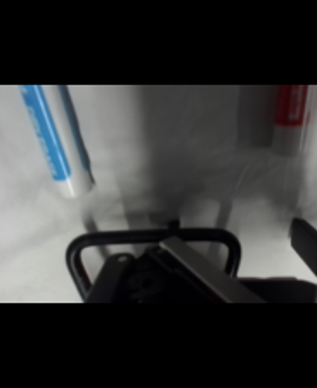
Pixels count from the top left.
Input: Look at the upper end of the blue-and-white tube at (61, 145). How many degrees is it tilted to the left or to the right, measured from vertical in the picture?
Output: 19° left
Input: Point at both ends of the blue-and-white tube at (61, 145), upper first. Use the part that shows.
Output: (40, 84) and (79, 196)
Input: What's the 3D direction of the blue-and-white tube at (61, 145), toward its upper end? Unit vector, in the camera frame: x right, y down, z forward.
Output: x=-0.15, y=-0.91, z=-0.38
